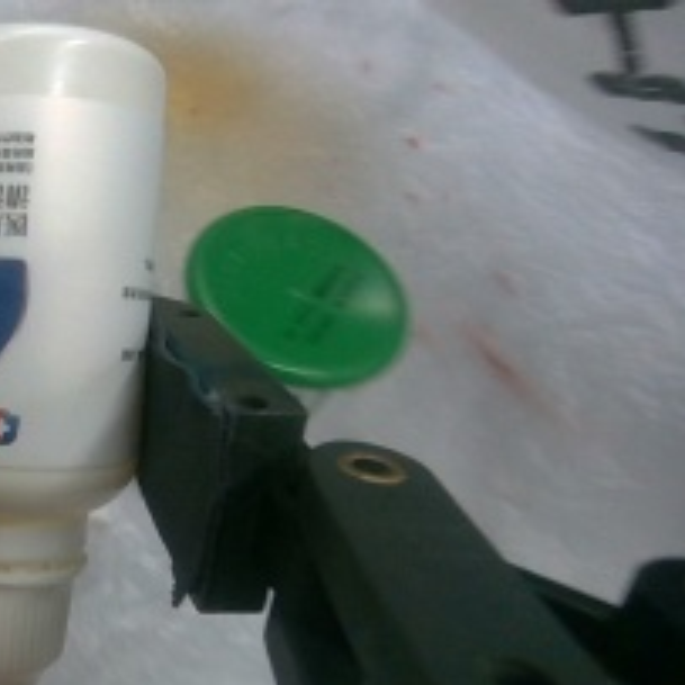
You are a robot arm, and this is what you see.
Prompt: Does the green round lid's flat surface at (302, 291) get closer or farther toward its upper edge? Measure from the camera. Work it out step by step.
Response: Normal (right, down, forward): x=0.42, y=-0.51, z=-0.75
Result: Farther

